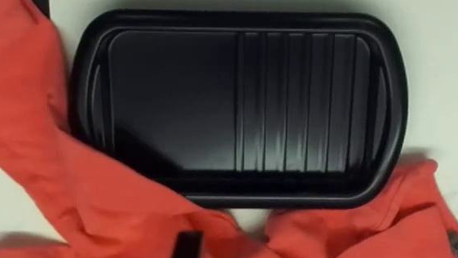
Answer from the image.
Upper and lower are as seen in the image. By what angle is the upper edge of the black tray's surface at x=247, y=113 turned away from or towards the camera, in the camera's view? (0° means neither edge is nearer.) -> 13° towards
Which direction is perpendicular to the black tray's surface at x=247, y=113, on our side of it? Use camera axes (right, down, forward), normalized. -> (-0.01, 0.24, -0.97)
